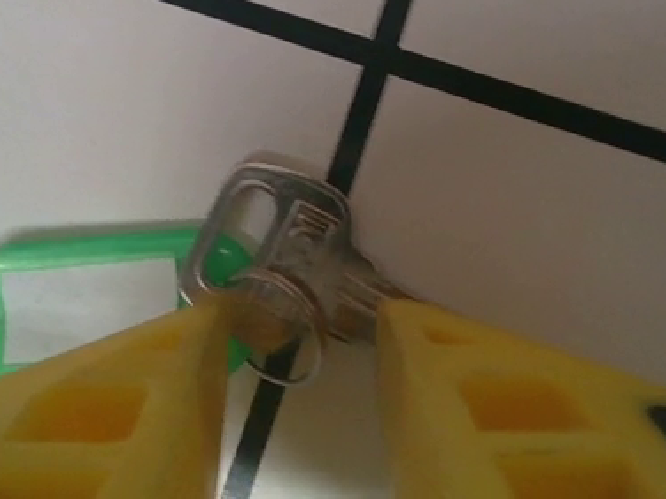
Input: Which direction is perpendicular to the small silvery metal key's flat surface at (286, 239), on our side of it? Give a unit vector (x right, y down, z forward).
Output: x=-0.15, y=0.11, z=-0.98
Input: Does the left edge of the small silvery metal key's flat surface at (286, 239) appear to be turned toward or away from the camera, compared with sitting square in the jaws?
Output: Away.
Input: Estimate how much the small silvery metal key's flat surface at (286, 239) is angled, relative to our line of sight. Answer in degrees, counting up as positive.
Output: -6
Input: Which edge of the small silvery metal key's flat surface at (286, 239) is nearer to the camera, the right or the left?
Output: Right.
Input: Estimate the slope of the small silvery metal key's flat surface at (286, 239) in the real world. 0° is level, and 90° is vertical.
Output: 6 degrees.
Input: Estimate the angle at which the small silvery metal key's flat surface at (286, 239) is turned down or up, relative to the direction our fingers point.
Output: 34 degrees up.
